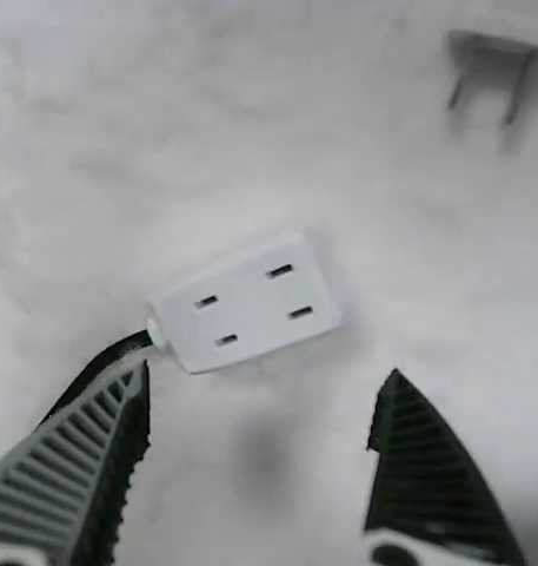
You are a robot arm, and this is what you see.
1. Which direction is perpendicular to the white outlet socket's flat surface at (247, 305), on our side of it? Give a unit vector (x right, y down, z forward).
[-0.21, 0.30, -0.93]
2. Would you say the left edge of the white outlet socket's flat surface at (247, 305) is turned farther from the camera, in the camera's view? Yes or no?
Yes.
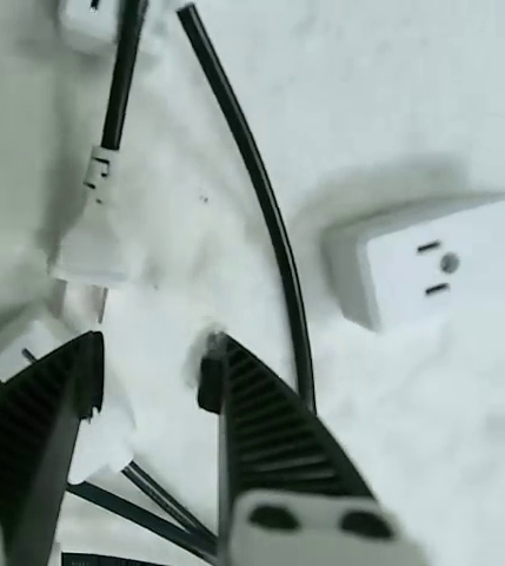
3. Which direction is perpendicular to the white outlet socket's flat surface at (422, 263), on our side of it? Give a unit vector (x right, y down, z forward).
[0.32, 0.17, -0.93]
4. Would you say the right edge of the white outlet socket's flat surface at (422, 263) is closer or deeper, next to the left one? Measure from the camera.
Deeper.
